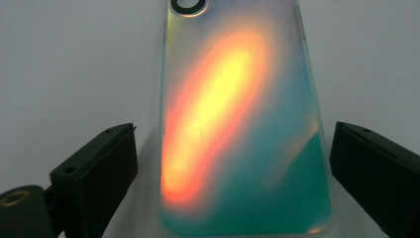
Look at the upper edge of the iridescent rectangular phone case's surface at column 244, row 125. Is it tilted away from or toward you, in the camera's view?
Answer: away from me
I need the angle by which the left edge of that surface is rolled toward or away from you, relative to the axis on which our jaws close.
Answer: away from me by 1°
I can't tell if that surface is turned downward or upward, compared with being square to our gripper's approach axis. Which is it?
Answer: upward
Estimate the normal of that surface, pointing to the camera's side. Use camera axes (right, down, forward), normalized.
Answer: x=-0.02, y=-0.26, z=-0.97
